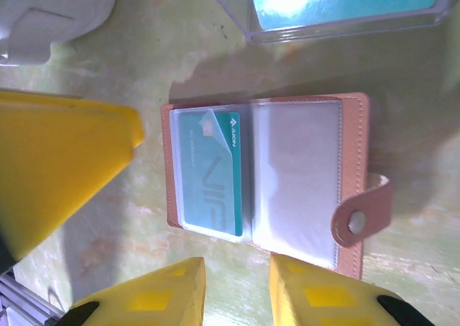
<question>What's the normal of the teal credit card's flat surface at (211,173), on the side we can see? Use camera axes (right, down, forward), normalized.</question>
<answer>(-0.59, 0.16, -0.79)</answer>
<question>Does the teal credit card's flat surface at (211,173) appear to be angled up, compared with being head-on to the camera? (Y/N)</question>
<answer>N</answer>
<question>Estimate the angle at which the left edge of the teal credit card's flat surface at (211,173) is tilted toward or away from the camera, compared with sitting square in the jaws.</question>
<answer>35° away from the camera</answer>
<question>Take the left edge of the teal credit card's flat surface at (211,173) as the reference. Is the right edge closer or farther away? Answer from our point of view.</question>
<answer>closer</answer>
